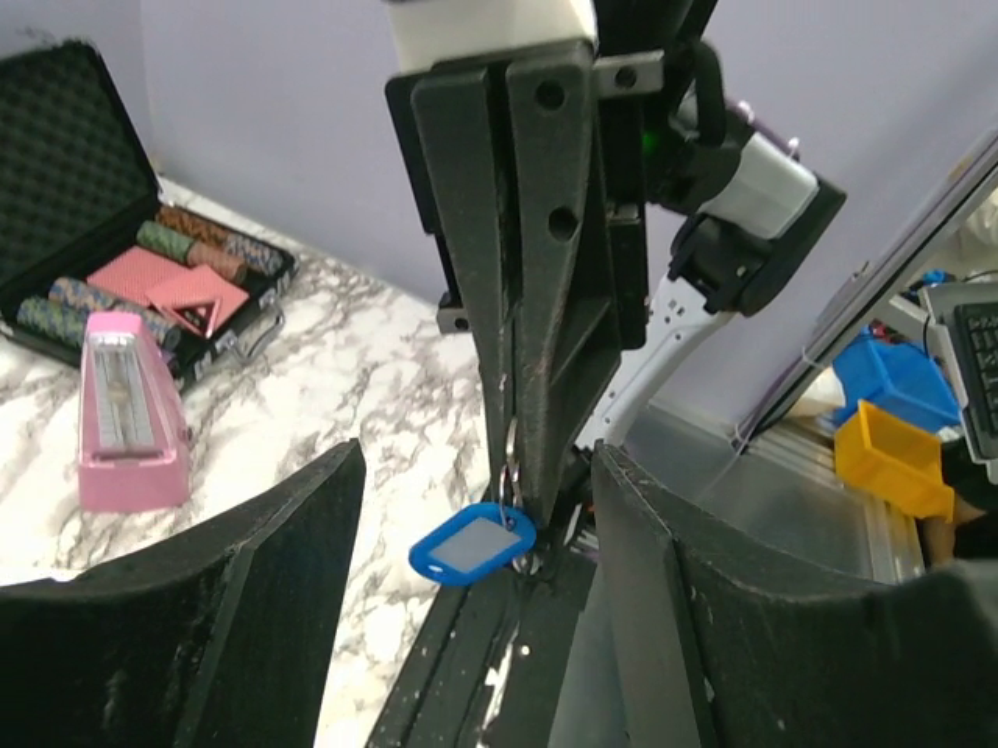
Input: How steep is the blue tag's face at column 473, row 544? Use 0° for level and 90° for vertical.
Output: 81°
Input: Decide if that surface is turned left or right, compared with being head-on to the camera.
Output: Left
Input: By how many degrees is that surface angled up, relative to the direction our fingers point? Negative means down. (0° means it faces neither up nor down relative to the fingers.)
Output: 19
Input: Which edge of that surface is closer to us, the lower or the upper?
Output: Upper
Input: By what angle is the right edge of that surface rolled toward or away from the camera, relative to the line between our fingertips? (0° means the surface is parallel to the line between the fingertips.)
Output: 14° toward
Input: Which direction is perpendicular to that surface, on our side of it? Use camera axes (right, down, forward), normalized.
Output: (-0.25, 0.50, -0.83)
